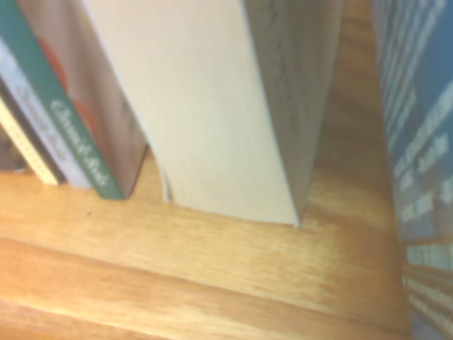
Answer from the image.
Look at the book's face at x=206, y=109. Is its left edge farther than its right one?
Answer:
yes
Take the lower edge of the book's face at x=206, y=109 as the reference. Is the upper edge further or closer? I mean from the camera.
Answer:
closer
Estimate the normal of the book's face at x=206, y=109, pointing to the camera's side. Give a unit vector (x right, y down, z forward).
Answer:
[-0.18, 0.74, -0.64]
